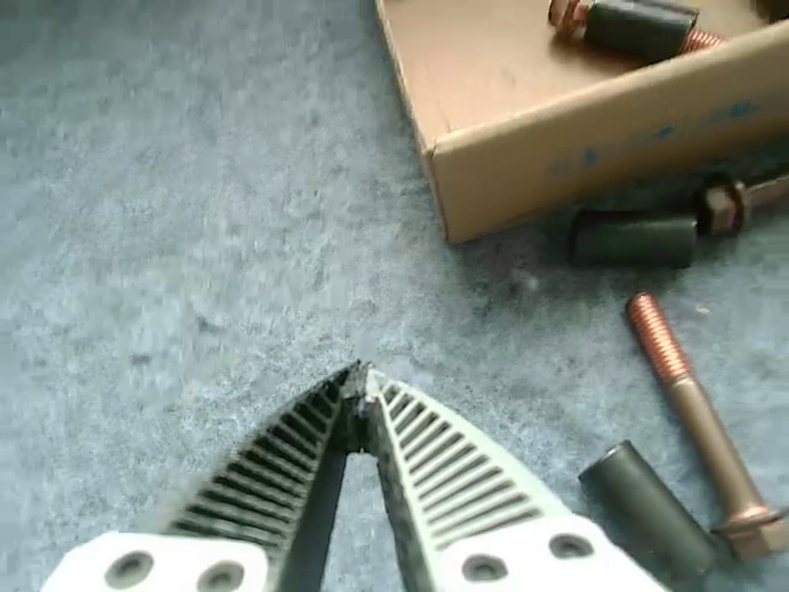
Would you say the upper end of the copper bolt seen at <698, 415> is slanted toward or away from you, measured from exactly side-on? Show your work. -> Ends: upper <633, 295>; lower <770, 554>
Axis, lower to upper (right, down, forward): (-0.25, -0.84, 0.48)
Result: Away from me
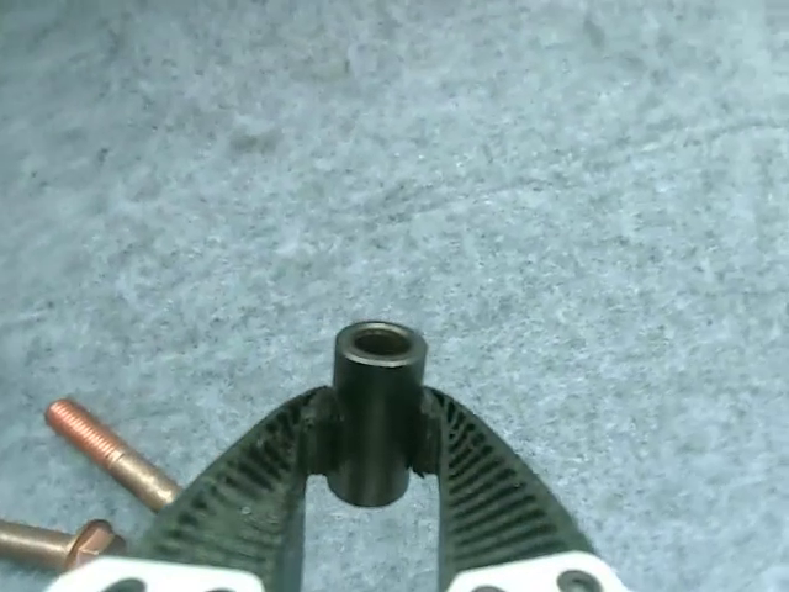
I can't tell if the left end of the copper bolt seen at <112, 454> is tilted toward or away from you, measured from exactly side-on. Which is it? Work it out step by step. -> Ends: left <52, 404>; right <171, 502>
Axis, right to left (right, down, forward): (-0.82, -0.52, 0.23)
Result: Away from me
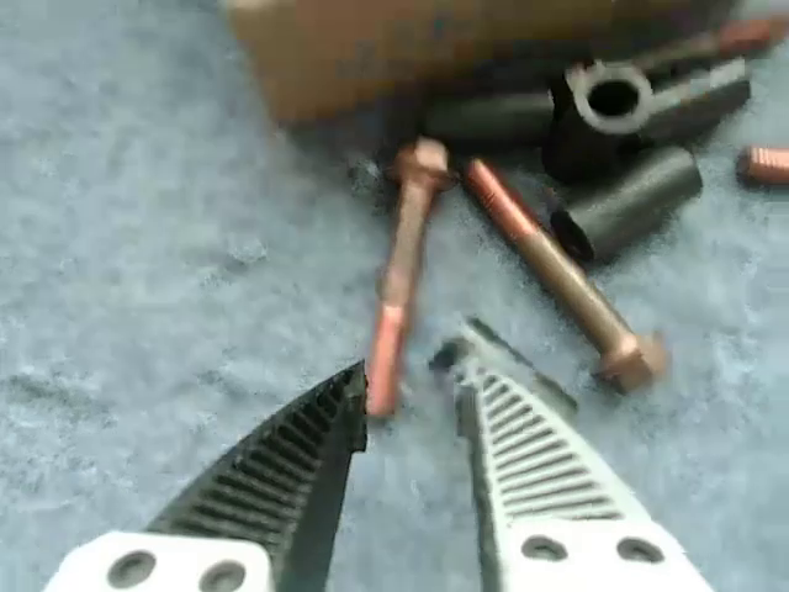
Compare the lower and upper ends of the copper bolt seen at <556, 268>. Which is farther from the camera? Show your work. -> Ends: lower <652, 380>; upper <467, 165>
Axis, upper to lower (right, down, forward): (0.56, 0.77, -0.29)
Result: The upper end
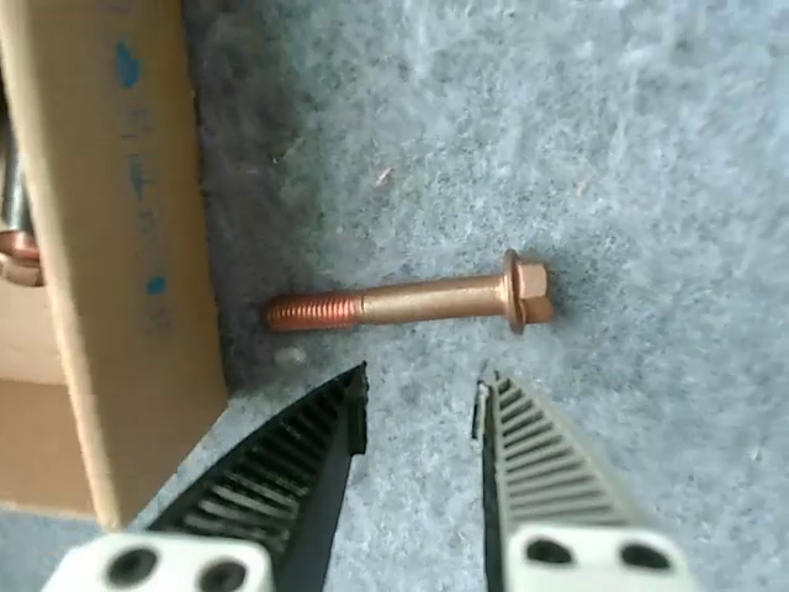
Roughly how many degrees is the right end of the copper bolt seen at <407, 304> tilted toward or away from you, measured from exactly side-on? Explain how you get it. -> Ends: right <551, 289>; left <264, 318>
Axis, left to right (right, down, forward): (0.96, -0.10, -0.28)
Result: 16 degrees toward me
